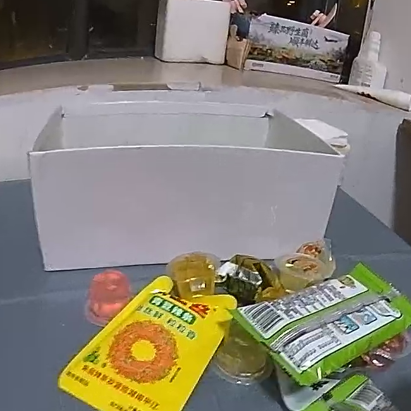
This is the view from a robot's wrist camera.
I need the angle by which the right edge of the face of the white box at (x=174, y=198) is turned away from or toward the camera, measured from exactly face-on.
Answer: 9 degrees away
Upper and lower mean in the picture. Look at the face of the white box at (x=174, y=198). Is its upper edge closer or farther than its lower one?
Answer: closer
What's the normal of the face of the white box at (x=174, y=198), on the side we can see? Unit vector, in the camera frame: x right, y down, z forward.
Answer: x=0.20, y=0.46, z=-0.86
